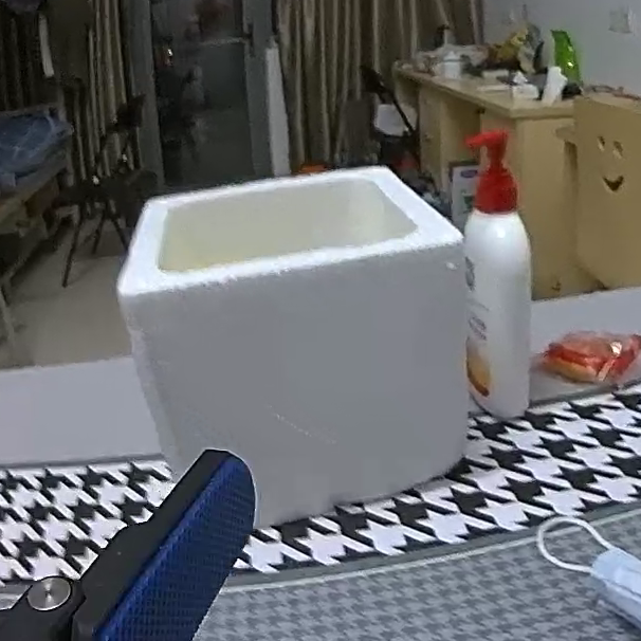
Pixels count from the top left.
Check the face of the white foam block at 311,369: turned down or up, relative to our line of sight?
down
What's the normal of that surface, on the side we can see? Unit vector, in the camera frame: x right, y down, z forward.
x=0.17, y=0.45, z=-0.88
